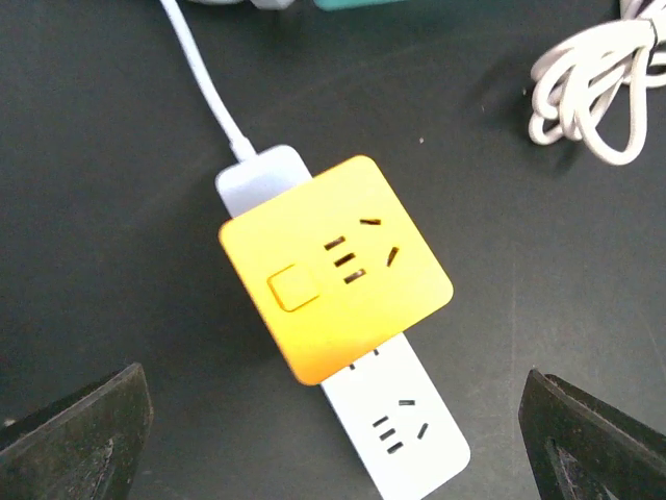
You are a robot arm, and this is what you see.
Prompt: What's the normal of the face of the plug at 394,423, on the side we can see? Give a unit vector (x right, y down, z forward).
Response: x=0.10, y=-0.24, z=-0.97

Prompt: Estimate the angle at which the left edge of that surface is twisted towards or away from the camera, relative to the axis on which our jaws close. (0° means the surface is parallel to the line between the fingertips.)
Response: towards by 7 degrees

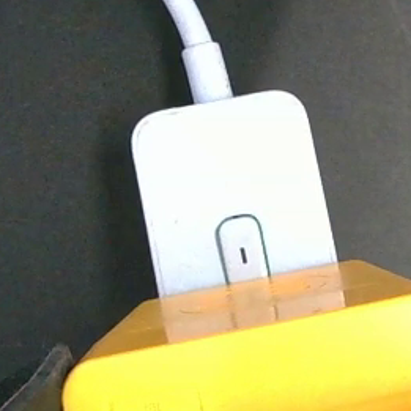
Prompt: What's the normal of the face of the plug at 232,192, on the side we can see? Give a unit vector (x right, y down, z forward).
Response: x=-0.05, y=-0.04, z=-1.00

